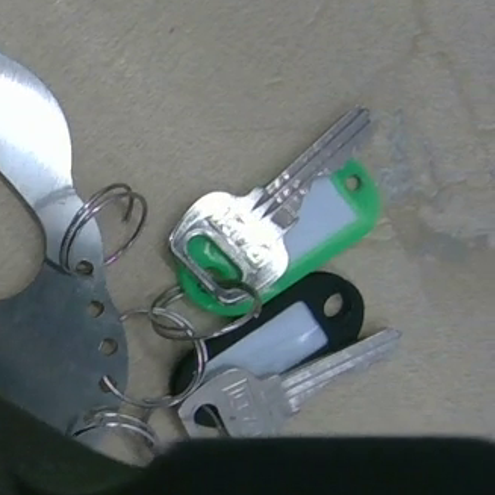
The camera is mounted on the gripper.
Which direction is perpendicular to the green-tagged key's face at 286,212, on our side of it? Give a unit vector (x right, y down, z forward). [0.46, 0.07, -0.88]
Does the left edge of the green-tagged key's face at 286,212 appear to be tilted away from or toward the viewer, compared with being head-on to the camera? toward the viewer
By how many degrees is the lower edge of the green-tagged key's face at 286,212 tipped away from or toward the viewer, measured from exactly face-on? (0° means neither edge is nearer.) 2 degrees away from the viewer
